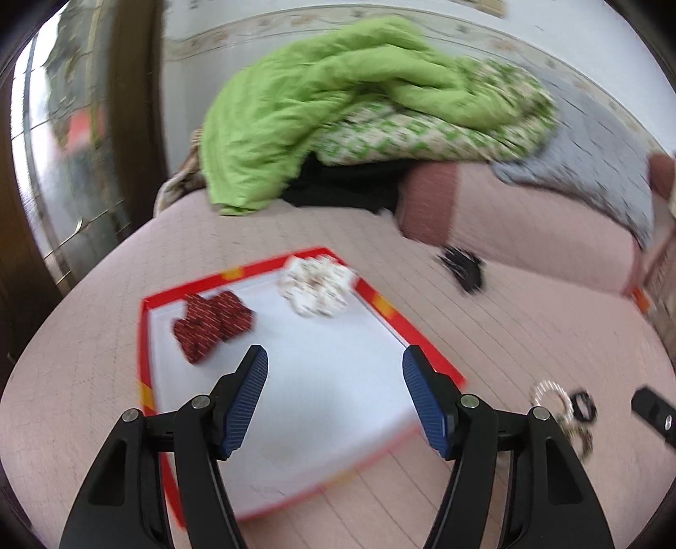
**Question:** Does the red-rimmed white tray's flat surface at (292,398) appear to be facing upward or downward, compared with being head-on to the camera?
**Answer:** Upward

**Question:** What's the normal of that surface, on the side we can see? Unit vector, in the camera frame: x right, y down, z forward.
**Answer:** x=0.08, y=-0.79, z=-0.61

